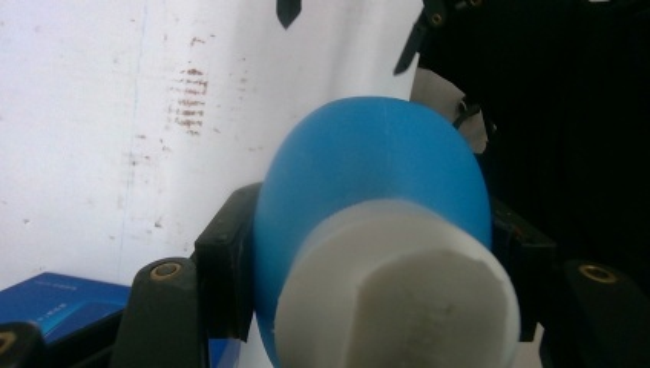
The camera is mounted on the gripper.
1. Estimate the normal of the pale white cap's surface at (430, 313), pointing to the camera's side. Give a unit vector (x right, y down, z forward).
x=0.09, y=0.07, z=-0.99
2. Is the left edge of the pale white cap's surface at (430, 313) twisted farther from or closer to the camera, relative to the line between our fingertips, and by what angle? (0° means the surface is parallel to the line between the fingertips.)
5° closer.
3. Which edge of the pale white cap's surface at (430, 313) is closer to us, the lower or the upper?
Upper.
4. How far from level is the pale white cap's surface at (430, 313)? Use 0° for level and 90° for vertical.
6°.
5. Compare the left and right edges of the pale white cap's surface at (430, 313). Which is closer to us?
Left.
